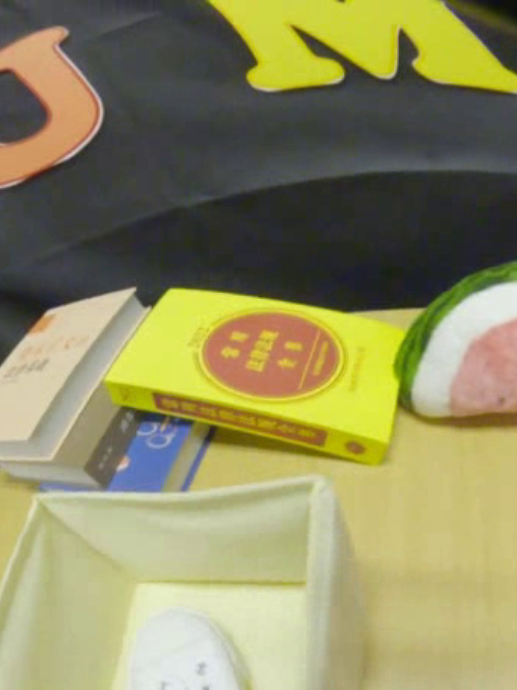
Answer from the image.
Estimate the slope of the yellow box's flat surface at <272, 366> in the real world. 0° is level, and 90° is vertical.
20°
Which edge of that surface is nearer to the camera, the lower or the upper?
lower
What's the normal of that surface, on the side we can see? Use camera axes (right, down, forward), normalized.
[-0.02, -0.72, -0.70]
